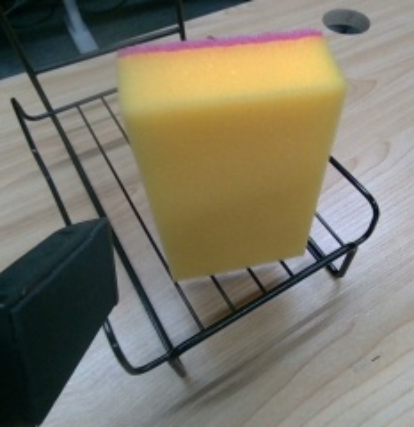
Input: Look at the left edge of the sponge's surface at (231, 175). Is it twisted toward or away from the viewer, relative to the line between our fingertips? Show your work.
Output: Normal (right, down, forward): (0.17, 0.78, -0.60)
Line between the fingertips: (0.99, 0.00, -0.11)
Result: Toward.
